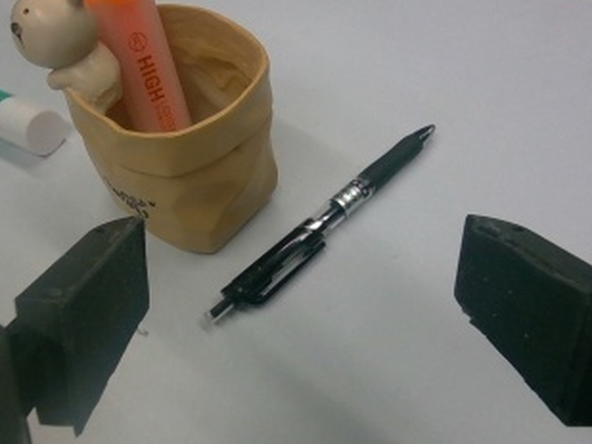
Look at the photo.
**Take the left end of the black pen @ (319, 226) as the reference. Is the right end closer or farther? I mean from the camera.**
farther

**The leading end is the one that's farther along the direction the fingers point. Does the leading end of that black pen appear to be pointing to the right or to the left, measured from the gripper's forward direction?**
right

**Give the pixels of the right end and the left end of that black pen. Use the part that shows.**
(431, 124) and (213, 323)

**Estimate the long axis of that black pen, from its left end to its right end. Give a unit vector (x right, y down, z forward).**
x=0.69, y=-0.61, z=0.39

